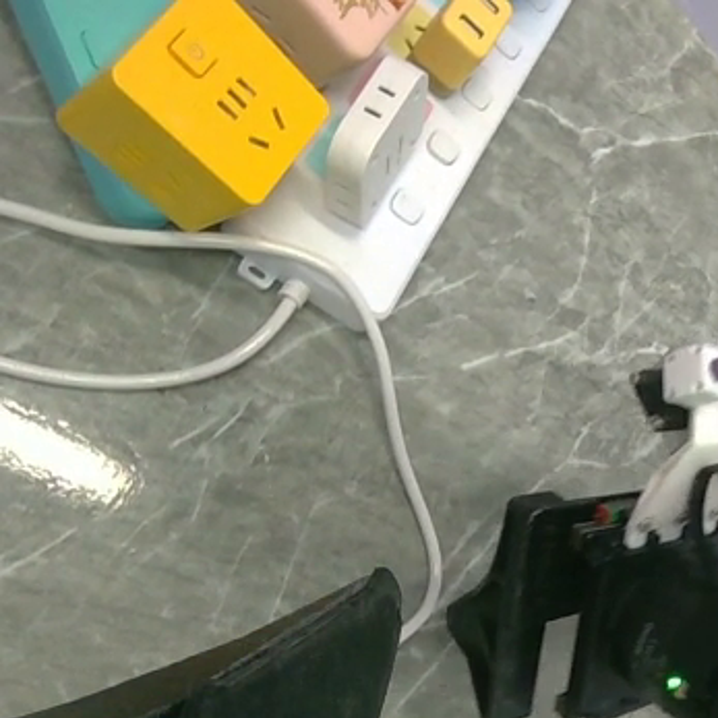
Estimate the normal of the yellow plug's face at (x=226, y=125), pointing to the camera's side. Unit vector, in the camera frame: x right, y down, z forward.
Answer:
[0.48, -0.04, -0.88]
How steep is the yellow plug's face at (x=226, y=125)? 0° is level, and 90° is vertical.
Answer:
14 degrees.
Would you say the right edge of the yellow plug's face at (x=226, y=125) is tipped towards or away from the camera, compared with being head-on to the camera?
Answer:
Away from the camera.
